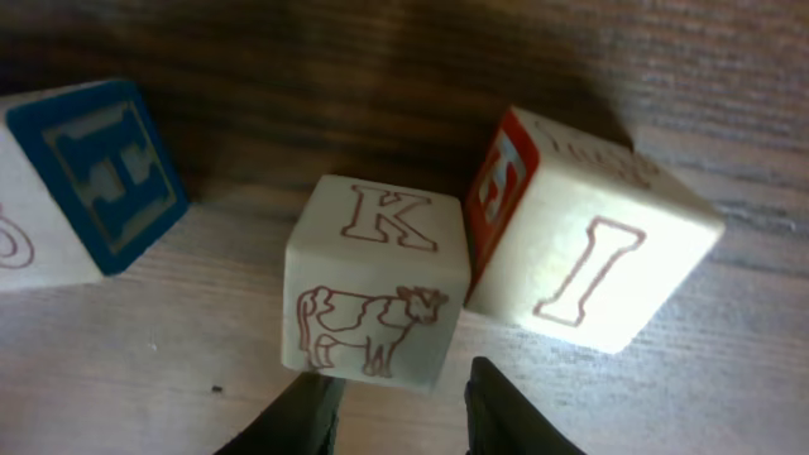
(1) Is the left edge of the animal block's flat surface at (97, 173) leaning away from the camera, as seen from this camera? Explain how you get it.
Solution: Normal (right, down, forward): x=0.99, y=-0.09, z=-0.10
Result: No.
